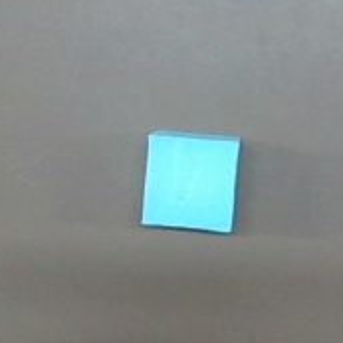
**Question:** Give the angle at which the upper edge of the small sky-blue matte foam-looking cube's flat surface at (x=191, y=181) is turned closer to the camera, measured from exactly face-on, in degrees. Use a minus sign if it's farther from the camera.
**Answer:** 3

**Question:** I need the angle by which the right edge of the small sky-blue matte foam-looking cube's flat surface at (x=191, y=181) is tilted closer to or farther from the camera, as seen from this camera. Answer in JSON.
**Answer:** {"direction": "closer", "degrees": 6}

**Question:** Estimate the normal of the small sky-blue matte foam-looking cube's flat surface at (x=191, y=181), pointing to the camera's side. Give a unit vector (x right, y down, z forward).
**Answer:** x=-0.13, y=0.05, z=-0.99

